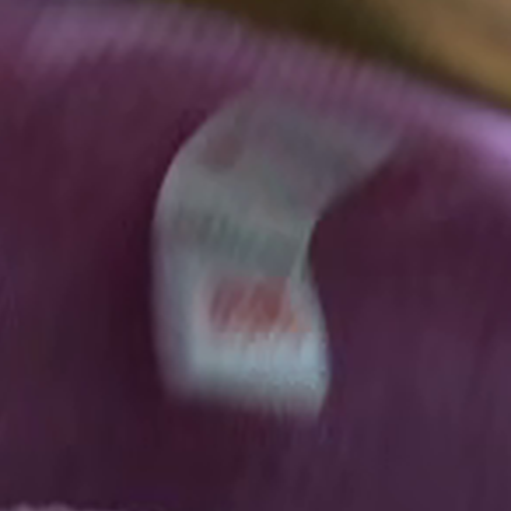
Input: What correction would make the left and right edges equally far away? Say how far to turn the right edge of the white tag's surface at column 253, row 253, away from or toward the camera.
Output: Turn it toward the camera by 32 deg.
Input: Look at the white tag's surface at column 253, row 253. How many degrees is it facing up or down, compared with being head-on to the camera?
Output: Down by 1 deg.
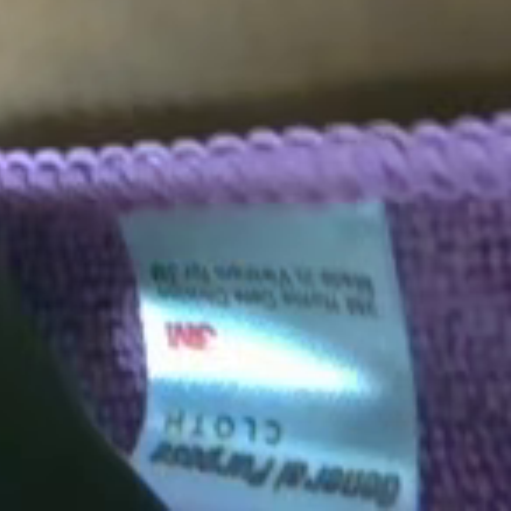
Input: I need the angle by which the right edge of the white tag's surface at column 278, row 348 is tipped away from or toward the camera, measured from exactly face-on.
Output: Toward the camera by 4 deg.
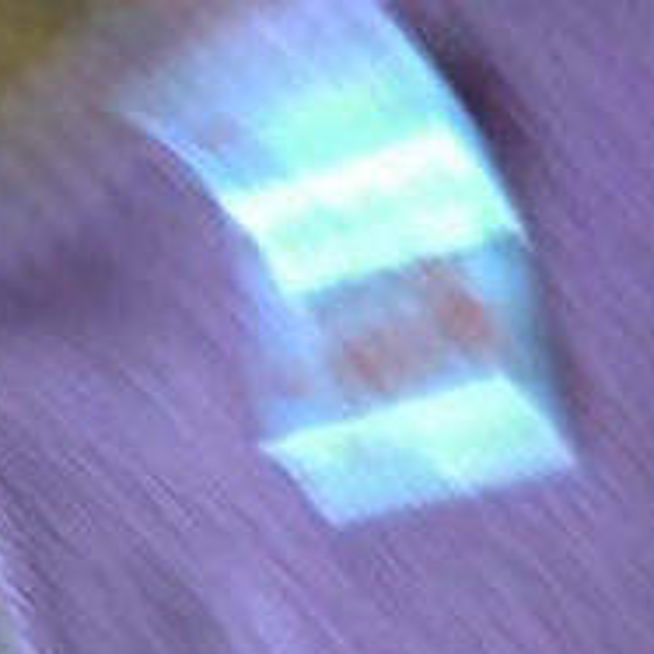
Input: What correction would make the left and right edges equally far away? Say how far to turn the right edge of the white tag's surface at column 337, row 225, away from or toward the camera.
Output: Turn it away from the camera by 33 deg.
